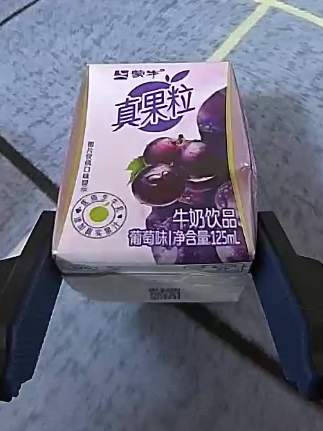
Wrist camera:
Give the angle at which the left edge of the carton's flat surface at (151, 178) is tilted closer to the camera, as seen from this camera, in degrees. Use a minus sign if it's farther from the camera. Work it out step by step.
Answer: Normal (right, down, forward): x=-0.04, y=-0.44, z=-0.90
Result: -4
